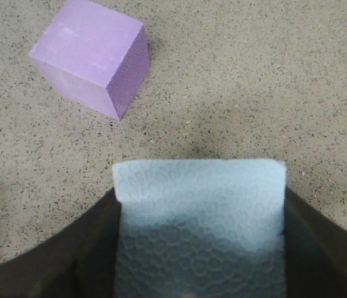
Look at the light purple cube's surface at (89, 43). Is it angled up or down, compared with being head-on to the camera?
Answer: Up
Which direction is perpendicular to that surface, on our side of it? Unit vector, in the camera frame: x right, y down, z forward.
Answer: (0.02, -0.27, -0.96)
